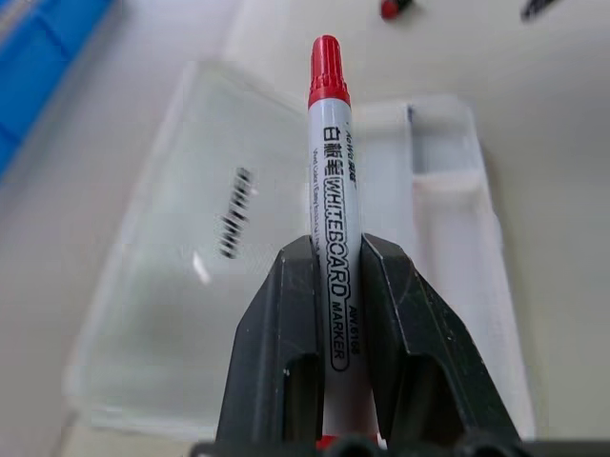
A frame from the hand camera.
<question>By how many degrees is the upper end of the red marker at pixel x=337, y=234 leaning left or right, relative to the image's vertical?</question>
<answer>Left by 3°</answer>
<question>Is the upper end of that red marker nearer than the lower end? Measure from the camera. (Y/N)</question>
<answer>N</answer>
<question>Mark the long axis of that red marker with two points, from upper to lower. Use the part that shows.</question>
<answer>x=324, y=35 and x=349, y=435</answer>
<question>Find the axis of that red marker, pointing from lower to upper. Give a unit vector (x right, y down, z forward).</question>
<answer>x=-0.01, y=-0.87, z=0.49</answer>
